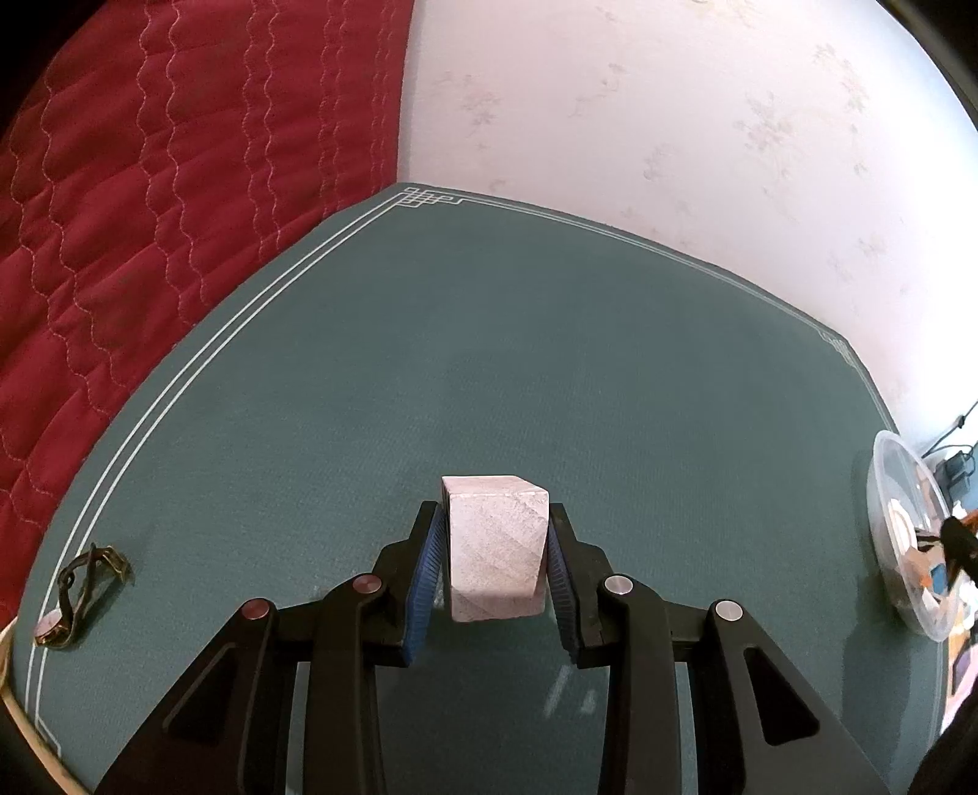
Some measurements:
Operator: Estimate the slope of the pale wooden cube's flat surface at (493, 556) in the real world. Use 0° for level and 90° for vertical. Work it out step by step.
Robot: Normal (right, down, forward): [0.13, 0.03, -0.99]
Up: [0.13, -0.67, -0.73]
Result: 44 degrees
